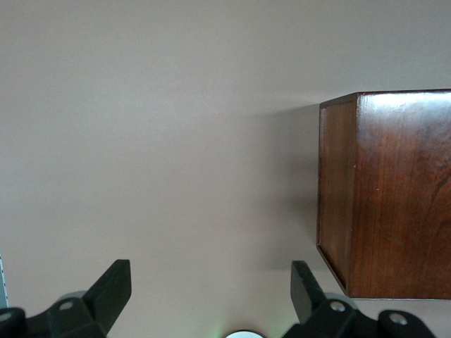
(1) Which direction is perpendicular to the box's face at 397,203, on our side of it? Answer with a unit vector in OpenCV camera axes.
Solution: [-0.07, 0.15, -0.99]
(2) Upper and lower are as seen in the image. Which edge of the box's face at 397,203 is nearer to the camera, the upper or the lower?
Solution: Upper
